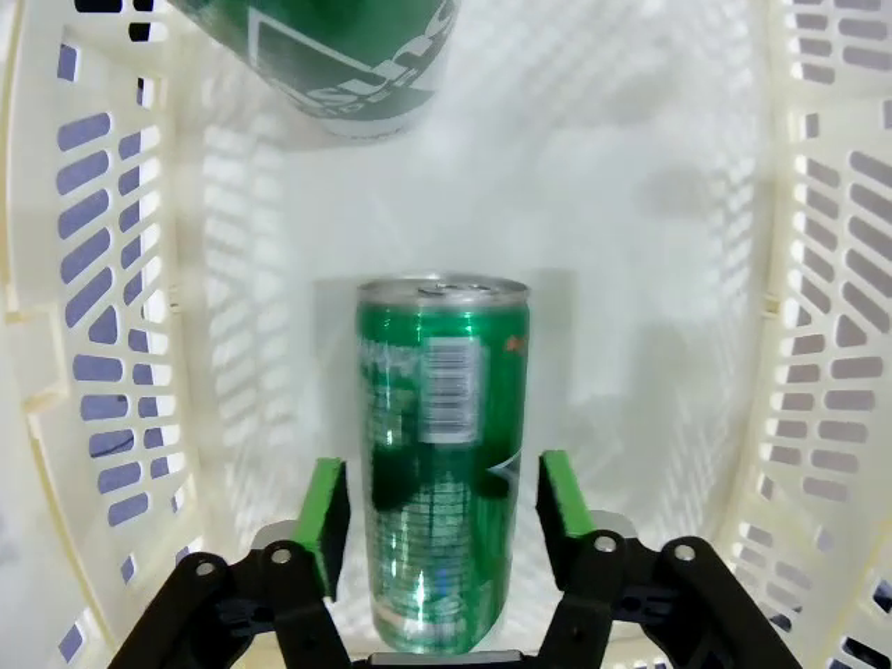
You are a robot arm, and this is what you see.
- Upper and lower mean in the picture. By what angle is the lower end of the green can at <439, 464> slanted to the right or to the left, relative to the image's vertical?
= 1 deg left
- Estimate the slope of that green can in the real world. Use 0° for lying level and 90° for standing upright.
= 3 deg
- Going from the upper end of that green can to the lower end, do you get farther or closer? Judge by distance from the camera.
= farther
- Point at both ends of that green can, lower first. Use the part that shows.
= <437, 654> and <441, 273>
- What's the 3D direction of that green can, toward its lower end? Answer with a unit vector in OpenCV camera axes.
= x=-0.01, y=0.99, z=0.17
